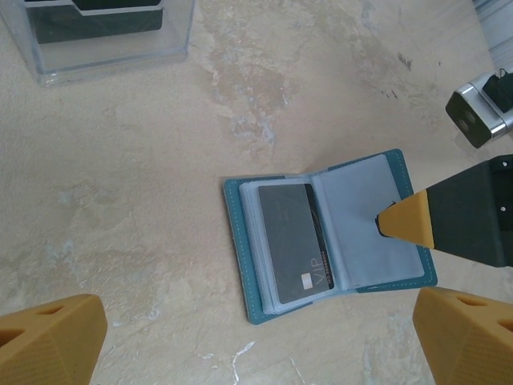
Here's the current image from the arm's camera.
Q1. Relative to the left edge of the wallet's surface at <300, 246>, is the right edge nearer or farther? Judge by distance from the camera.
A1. farther

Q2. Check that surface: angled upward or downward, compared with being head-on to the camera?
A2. up

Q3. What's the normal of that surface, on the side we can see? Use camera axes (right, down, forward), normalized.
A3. [0.50, -0.26, -0.83]

